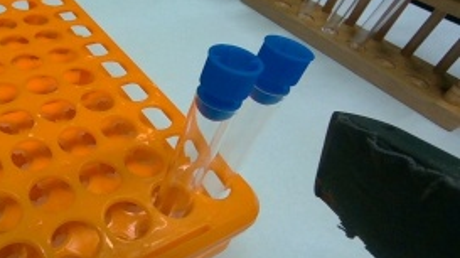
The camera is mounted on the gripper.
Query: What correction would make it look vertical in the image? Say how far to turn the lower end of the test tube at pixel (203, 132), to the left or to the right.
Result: Turn it right by 25°.
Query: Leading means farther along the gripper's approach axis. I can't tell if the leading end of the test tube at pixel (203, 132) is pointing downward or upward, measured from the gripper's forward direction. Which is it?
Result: Down.
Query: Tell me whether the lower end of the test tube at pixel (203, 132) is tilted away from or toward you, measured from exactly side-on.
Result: Away.
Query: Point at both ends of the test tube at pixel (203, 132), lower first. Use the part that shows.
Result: (165, 214) and (241, 48)
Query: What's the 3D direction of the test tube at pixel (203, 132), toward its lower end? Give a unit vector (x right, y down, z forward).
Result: (-0.32, 0.60, 0.73)
